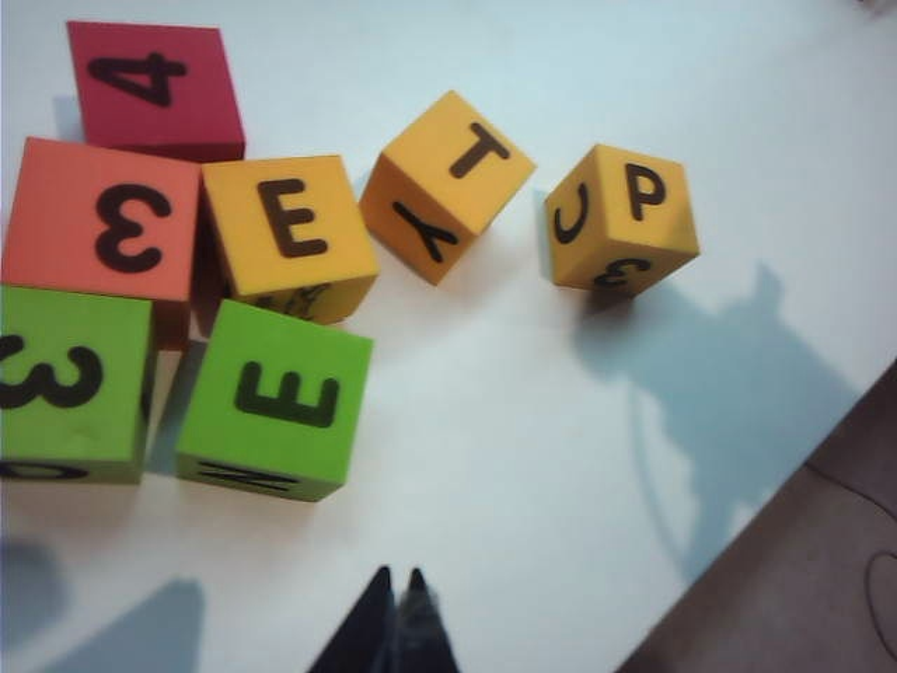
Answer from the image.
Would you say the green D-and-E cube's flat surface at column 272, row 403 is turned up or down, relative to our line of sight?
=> up
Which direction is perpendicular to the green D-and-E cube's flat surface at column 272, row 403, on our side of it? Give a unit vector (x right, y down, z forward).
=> x=0.36, y=-0.34, z=-0.87
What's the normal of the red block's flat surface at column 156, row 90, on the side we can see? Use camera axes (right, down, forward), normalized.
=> x=0.35, y=-0.34, z=-0.87
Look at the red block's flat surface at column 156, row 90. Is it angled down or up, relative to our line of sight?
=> up
